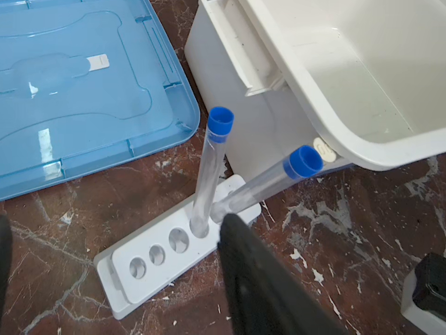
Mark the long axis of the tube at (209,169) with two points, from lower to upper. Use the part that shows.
(195,236) and (223,107)

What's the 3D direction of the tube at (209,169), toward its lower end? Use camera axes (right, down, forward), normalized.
[-0.19, 0.60, 0.78]

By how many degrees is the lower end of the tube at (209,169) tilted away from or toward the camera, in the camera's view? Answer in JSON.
{"direction": "away", "degrees": 54}

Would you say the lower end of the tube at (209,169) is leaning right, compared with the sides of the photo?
no

